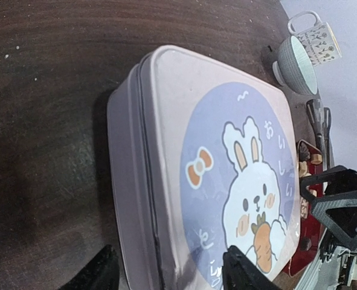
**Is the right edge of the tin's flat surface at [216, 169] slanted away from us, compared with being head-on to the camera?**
yes

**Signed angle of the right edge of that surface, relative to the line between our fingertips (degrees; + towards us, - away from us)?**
-36

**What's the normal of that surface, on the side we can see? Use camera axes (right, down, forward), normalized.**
x=0.61, y=-0.14, z=-0.78

